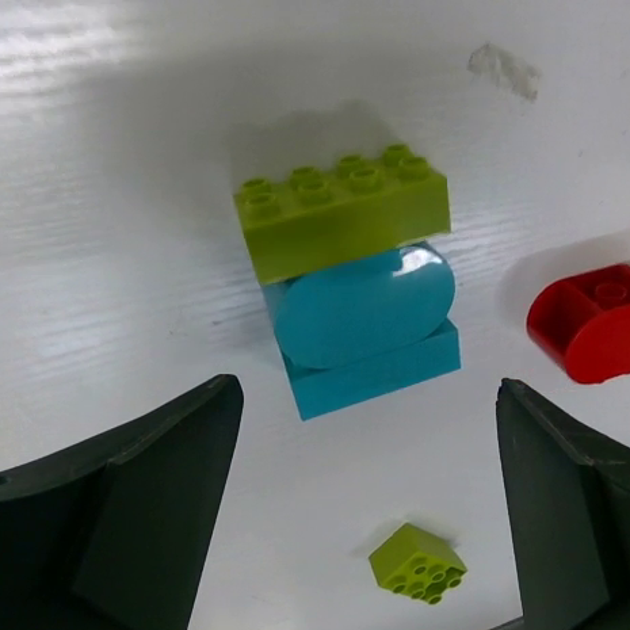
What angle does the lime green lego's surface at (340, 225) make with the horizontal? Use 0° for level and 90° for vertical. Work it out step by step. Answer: Normal (right, down, forward): x=0.20, y=0.44, z=-0.88
Up: x=0.21, y=0.49, z=-0.85
Result: 3°
